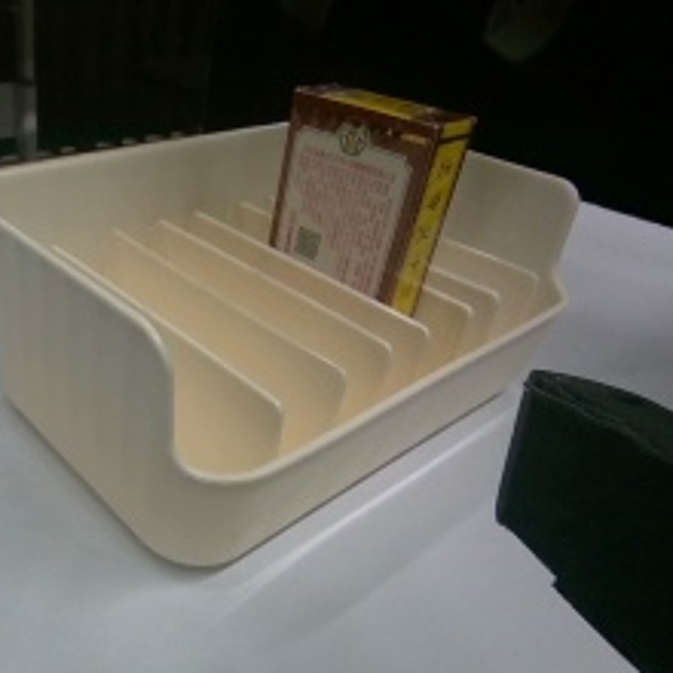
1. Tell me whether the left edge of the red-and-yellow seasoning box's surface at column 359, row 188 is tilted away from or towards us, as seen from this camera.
Away.
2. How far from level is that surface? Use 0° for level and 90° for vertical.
89 degrees.
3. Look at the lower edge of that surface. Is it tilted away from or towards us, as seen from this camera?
Away.
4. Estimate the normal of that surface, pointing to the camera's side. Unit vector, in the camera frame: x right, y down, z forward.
(-0.55, 0.29, -0.78)
